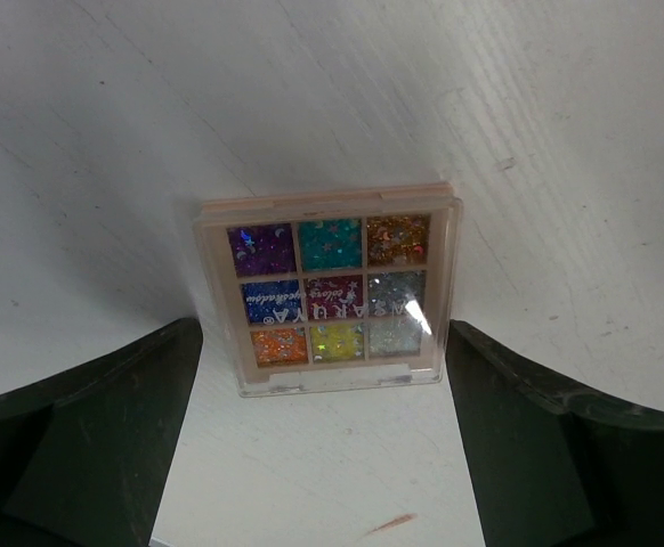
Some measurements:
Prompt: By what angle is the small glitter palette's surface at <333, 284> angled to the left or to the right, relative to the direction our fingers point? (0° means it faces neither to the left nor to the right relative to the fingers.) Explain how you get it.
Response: Normal (right, down, forward): (0.07, 0.60, -0.80)
Fingers: (0.01, -0.77, 0.64)
Result: 5 degrees to the right

